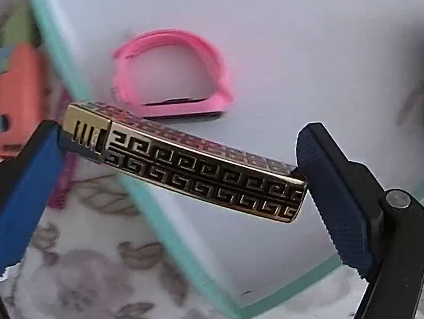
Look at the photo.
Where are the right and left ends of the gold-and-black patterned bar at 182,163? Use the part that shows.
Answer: 303,199 and 64,116
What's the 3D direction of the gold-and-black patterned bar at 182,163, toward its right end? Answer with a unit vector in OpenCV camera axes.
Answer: [0.94, 0.32, 0.07]
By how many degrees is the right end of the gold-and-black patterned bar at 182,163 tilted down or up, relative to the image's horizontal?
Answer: Down by 19°
